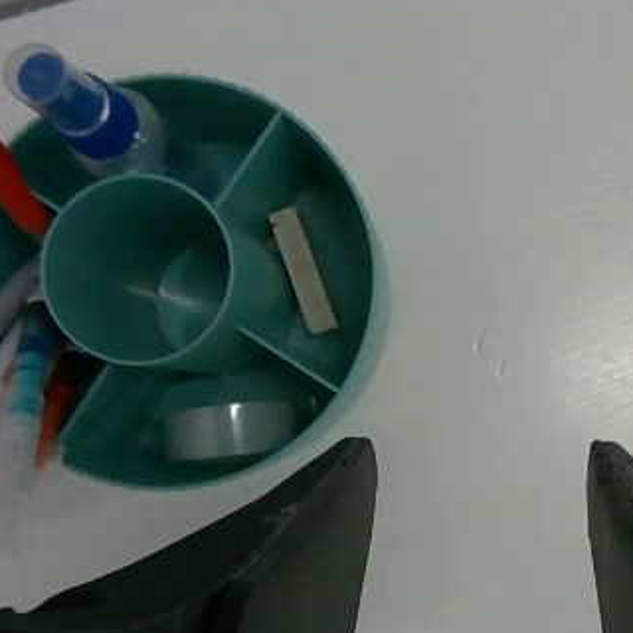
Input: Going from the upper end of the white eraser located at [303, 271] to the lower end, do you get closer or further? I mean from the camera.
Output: closer
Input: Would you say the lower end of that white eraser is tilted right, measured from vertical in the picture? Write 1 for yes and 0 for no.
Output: 1
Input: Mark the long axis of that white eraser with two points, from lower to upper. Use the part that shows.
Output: [324, 333] and [281, 208]
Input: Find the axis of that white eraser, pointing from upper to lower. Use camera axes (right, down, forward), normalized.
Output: [0.31, 0.93, -0.18]
